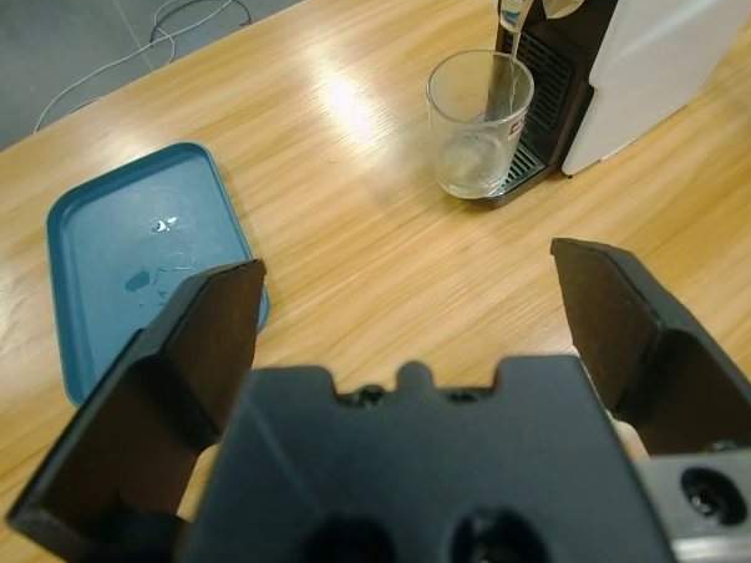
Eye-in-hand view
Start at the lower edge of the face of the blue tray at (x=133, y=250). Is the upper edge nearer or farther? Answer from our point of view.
farther

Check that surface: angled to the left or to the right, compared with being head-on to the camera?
to the left

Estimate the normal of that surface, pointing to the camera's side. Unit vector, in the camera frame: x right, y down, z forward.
(-0.13, -0.39, -0.91)

